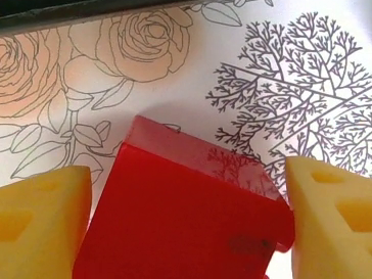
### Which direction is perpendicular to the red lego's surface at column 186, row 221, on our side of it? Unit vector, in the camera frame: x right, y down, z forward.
x=0.04, y=0.28, z=-0.96

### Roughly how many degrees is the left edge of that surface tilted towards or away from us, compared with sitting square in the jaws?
towards by 1 degree

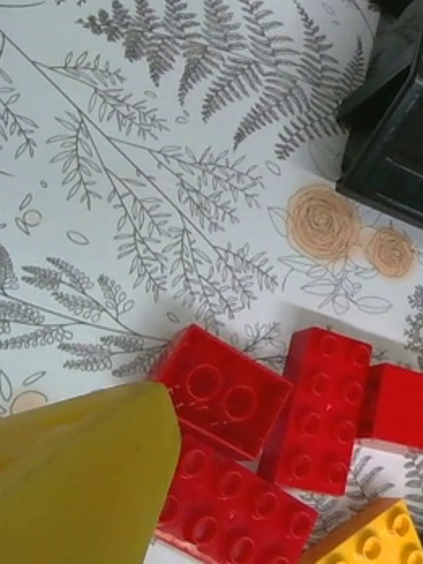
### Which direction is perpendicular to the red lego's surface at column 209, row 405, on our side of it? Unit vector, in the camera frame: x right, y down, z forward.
x=0.31, y=-0.18, z=-0.93

